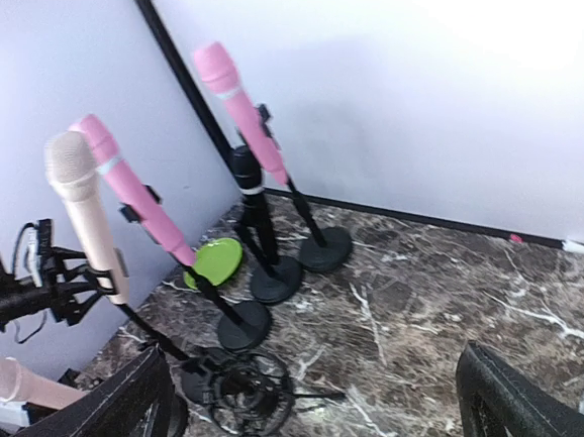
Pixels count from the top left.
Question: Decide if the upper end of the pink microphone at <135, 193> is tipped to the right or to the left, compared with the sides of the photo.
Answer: Left.

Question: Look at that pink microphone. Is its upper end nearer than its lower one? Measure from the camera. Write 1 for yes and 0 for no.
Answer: 1

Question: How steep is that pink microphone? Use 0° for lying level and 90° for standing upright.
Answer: 81 deg.

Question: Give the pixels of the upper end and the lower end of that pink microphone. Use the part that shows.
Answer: <83, 117> and <191, 265>

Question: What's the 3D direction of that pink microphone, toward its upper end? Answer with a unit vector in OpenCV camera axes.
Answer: (-0.47, -0.75, -0.47)

